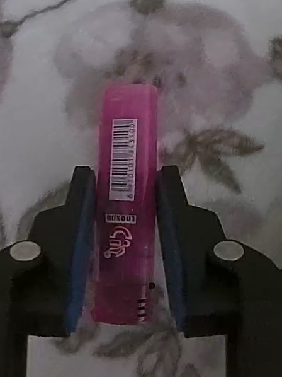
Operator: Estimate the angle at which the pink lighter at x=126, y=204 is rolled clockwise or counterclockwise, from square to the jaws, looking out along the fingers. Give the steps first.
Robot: Ends: upper x=134, y=84; lower x=118, y=324
Axis, lower to upper (right, down, forward): x=0.05, y=-1.00, z=0.06
Fingers: x=-0.05, y=-0.52, z=0.85
Result: Clockwise by 4 degrees
